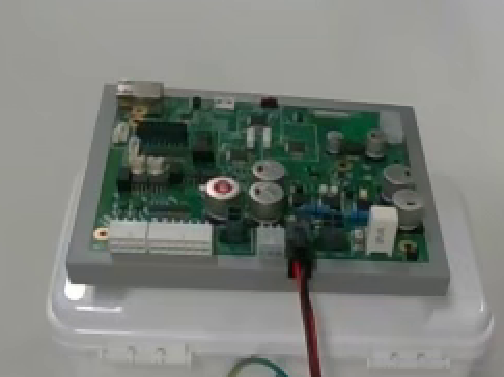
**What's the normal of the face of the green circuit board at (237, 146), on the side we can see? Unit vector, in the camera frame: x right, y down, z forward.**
[0.02, -0.80, -0.61]

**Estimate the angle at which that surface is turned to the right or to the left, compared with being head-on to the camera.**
2° right

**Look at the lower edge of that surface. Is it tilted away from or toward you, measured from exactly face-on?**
toward

